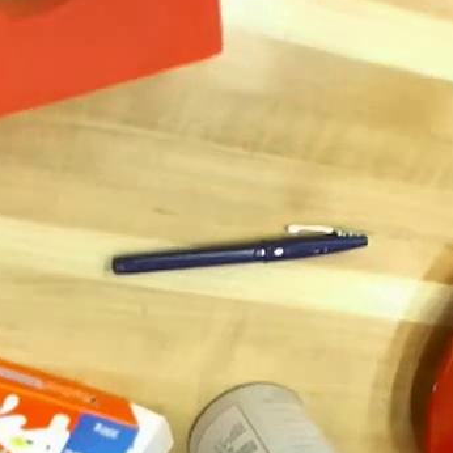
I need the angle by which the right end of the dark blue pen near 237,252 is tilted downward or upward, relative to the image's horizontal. 7 degrees upward
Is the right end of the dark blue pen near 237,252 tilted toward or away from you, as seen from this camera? Away from me
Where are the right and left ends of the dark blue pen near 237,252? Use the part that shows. 367,236 and 112,268
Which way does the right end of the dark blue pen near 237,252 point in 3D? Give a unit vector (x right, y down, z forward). (0.91, -0.10, 0.40)
